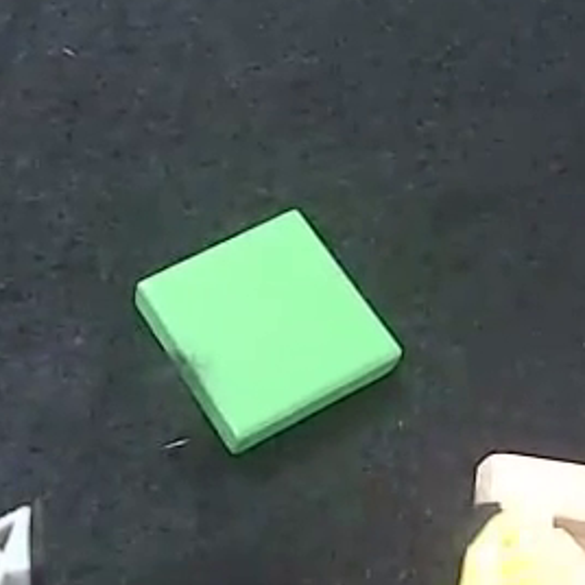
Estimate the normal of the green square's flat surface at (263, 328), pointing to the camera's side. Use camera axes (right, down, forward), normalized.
[0.16, -0.46, -0.87]
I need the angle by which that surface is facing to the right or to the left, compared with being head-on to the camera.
Right by 9 degrees.
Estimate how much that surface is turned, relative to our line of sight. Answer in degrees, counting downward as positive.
-26
